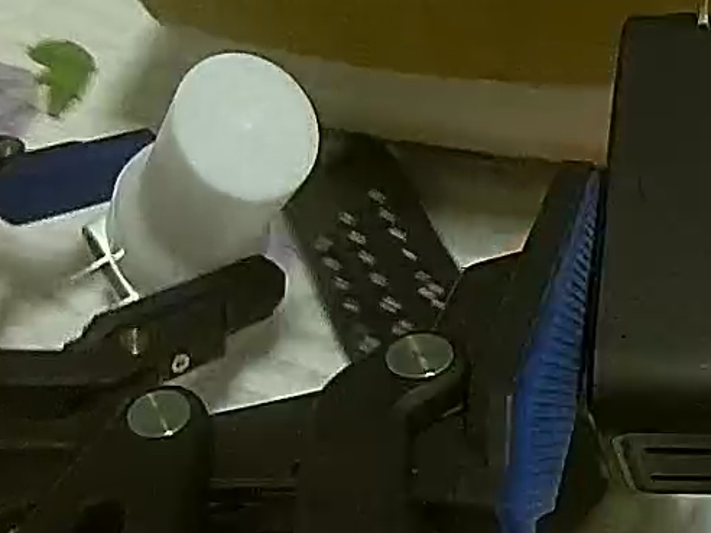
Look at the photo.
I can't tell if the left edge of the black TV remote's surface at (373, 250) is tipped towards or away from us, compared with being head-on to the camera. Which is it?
Away.
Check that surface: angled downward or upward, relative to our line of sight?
Up.
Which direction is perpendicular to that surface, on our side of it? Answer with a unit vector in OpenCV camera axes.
[-0.52, -0.49, -0.70]
